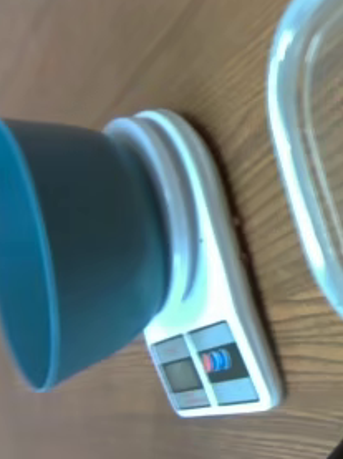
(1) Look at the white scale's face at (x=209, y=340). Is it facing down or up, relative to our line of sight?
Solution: down
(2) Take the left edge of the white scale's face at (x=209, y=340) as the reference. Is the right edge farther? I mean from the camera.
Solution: no
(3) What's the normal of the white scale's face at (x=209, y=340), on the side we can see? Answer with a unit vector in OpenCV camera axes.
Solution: x=-0.88, y=0.29, z=-0.38
